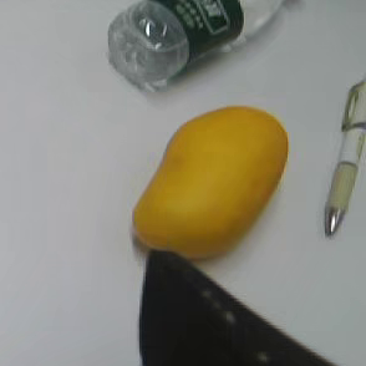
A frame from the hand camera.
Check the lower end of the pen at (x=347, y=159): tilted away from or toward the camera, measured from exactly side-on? toward the camera
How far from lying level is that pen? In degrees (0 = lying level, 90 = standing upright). 0°
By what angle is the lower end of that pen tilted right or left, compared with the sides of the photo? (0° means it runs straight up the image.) left by 11°
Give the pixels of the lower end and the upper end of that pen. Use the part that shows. (x=331, y=237) and (x=363, y=81)
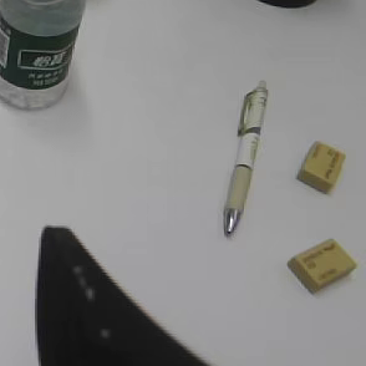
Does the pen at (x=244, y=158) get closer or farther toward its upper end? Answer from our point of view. farther
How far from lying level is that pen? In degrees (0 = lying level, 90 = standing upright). 1°
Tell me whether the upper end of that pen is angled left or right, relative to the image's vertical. right
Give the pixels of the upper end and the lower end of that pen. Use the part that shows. (x=259, y=80) and (x=230, y=236)
